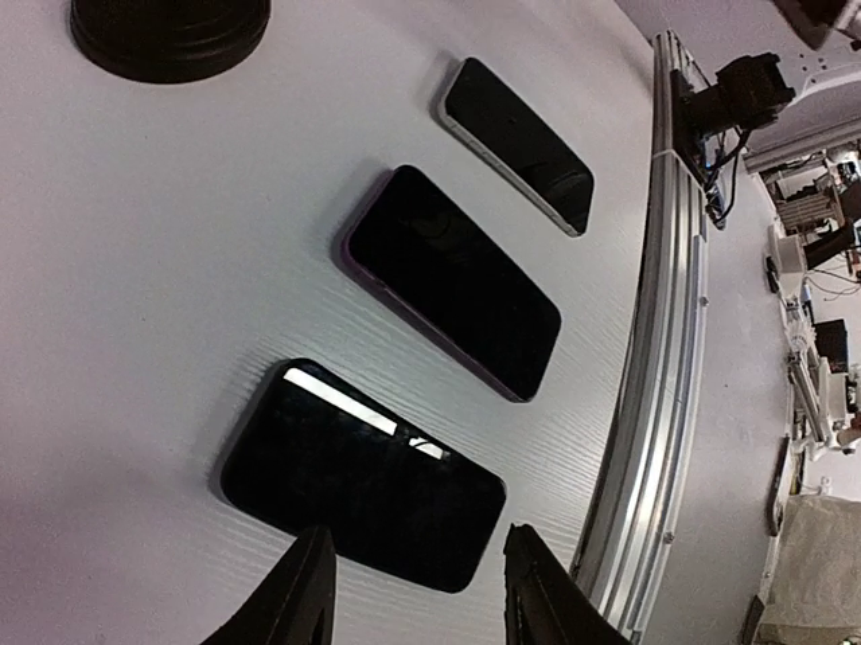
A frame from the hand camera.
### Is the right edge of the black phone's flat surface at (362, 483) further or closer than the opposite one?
Further.

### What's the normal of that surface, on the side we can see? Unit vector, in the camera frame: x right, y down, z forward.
x=0.56, y=-0.13, z=-0.82

